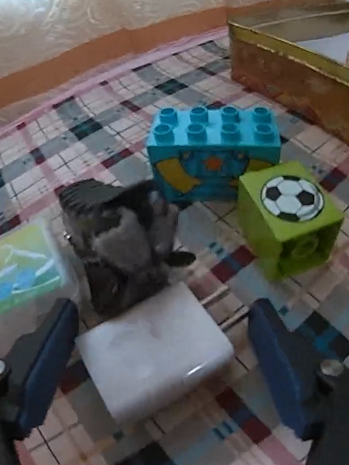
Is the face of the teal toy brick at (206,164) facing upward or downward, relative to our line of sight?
Down
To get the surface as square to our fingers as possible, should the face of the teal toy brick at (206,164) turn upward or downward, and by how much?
Turn it 36° up
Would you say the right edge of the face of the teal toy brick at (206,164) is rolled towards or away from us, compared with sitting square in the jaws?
Towards
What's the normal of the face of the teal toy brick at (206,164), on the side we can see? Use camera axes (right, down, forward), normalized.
(-0.13, 0.79, -0.60)
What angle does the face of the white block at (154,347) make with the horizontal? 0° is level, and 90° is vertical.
3°
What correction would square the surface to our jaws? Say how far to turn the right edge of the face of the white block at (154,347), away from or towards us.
Turn it 7° away from us
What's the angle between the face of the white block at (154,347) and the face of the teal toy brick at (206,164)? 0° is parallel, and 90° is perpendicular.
88°
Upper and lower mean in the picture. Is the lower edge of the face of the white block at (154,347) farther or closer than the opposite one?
Closer
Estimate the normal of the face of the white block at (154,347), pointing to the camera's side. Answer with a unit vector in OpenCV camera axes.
(-0.08, -0.58, -0.81)
